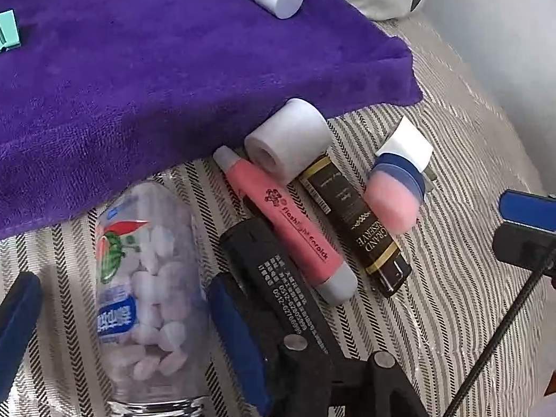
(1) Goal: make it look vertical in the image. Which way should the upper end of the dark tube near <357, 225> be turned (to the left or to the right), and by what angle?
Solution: turn it right by 35 deg
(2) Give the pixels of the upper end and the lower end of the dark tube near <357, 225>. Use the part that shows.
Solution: <310, 164> and <399, 290>
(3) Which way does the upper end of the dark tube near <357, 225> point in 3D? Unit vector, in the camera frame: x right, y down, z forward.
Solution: x=-0.61, y=-0.78, z=0.17
